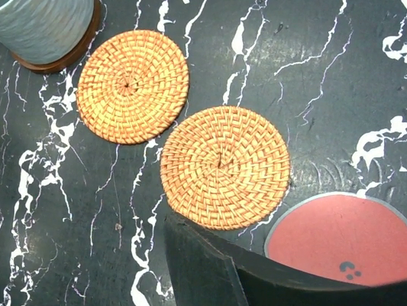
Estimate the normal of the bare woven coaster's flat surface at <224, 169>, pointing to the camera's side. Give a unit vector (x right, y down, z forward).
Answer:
[-0.11, -0.17, -0.98]
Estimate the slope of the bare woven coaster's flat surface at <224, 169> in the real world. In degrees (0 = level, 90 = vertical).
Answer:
0°
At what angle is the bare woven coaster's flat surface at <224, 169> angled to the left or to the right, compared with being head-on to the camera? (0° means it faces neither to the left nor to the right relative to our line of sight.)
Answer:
3° left
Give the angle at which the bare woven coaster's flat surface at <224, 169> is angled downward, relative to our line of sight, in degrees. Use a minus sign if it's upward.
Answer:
-7
